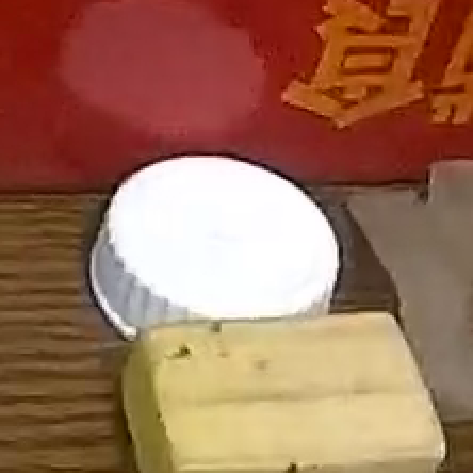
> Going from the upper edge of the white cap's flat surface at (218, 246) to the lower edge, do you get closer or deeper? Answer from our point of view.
closer
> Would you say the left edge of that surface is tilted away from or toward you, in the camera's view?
toward
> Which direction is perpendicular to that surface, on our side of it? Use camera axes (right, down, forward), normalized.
(0.23, -0.69, -0.69)
